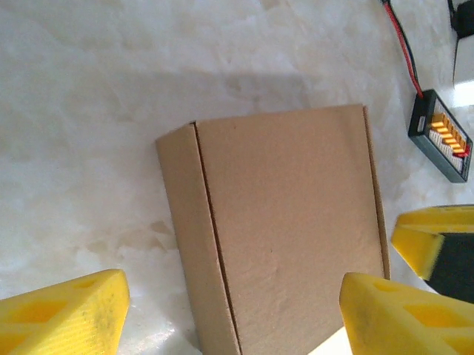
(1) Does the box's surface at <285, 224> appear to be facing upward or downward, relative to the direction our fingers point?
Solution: Upward.
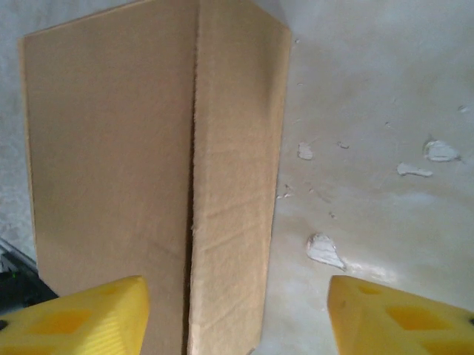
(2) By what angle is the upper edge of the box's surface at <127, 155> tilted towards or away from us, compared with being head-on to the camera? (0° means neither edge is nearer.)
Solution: 6° towards us.
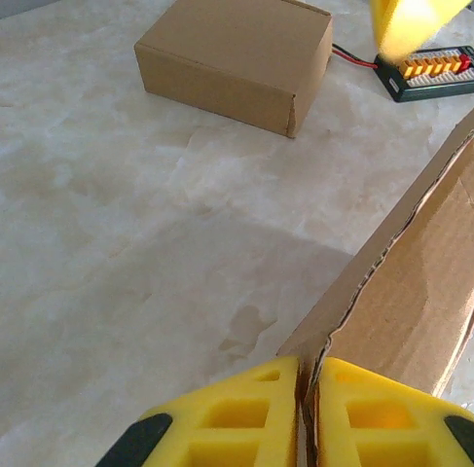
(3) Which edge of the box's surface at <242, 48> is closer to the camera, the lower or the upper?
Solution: The lower edge.
